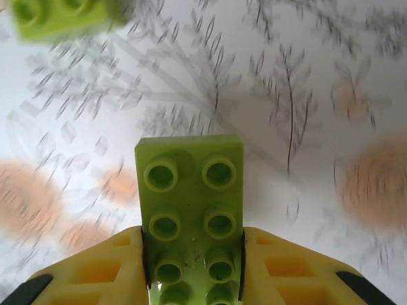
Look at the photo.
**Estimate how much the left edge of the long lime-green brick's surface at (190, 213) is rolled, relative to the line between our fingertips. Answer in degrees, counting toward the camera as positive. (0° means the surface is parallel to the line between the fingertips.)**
0

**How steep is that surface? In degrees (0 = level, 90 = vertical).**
6°

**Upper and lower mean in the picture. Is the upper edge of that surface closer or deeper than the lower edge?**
closer

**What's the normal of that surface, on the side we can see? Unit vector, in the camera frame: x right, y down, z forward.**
(0.05, 0.25, -0.97)

